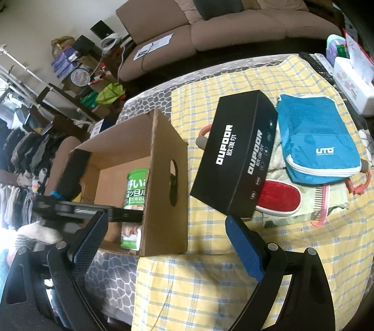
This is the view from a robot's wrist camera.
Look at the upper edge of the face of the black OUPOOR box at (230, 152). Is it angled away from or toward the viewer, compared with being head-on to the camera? away from the viewer
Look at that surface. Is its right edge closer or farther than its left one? closer
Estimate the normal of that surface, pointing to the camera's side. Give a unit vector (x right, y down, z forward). [-0.77, -0.27, -0.58]
